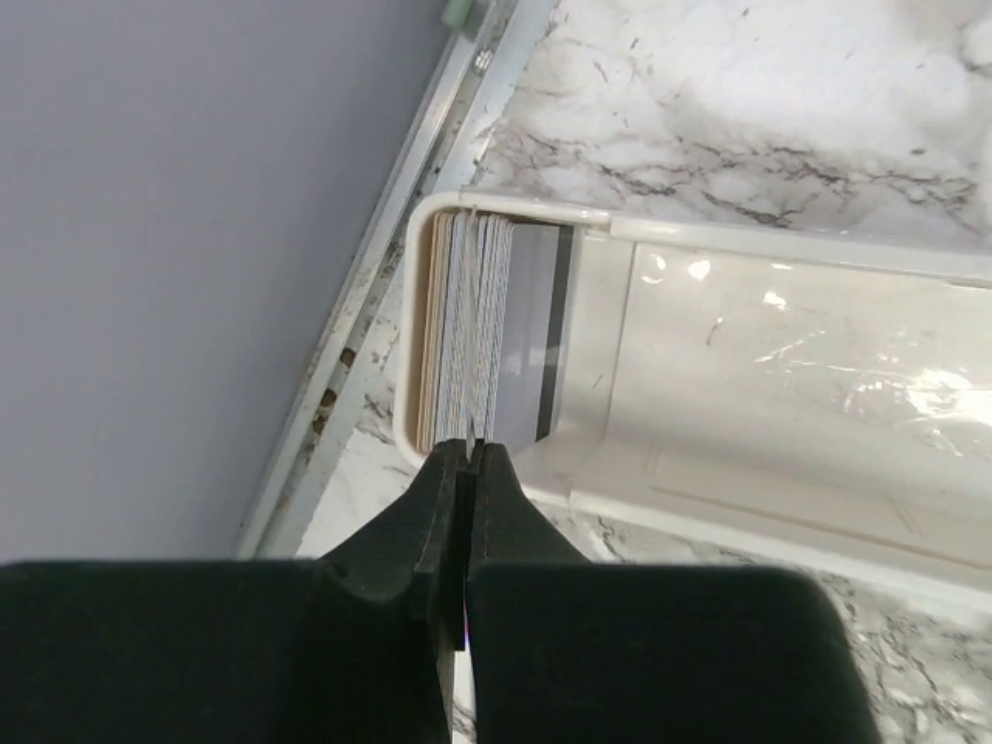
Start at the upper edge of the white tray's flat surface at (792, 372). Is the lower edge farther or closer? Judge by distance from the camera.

Farther.

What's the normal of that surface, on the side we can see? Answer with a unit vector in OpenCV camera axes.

(-0.36, 0.16, -0.92)

